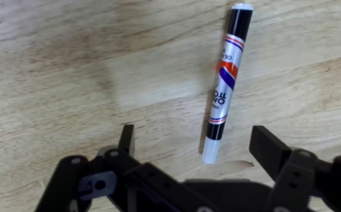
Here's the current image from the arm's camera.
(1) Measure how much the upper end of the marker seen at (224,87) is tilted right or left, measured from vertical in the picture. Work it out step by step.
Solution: Ends: upper (243,3); lower (208,163)
Result: 12 degrees right
